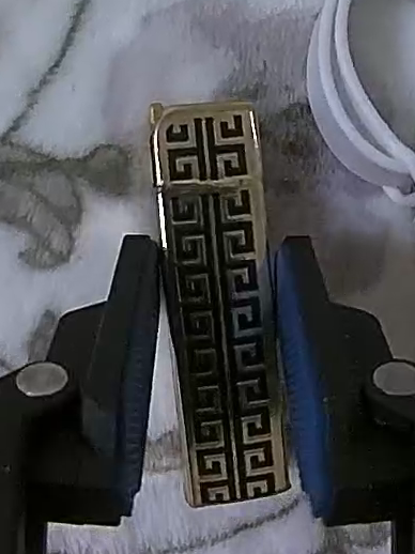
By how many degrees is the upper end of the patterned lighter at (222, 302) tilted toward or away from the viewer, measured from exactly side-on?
10° toward
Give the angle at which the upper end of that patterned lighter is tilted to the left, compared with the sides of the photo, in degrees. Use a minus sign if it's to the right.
7
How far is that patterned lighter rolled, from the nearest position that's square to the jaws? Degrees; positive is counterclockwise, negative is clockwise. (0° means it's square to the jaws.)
8
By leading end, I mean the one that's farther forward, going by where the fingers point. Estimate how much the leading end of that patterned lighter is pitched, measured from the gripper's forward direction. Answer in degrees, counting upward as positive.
65
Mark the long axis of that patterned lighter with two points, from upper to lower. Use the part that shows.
(196, 100) and (249, 502)
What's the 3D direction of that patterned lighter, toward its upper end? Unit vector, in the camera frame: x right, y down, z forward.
(-0.13, -0.99, -0.11)
